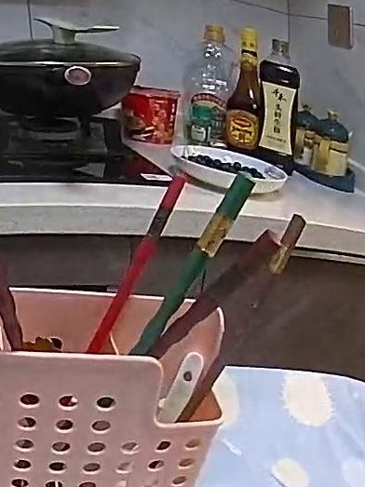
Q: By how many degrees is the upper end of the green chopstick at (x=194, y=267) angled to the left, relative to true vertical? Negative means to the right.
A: -21
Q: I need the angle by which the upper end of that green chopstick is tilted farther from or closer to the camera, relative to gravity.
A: farther by 1°
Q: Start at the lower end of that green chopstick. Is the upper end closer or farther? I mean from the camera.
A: closer
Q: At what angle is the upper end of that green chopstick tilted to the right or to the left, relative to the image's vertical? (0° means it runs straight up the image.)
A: right by 32°
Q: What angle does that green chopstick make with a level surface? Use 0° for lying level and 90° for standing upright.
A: 69°
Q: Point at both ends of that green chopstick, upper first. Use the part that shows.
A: (x=248, y=176) and (x=135, y=357)
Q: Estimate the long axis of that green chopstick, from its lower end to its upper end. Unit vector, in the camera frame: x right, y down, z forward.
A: [0.52, -0.80, -0.30]
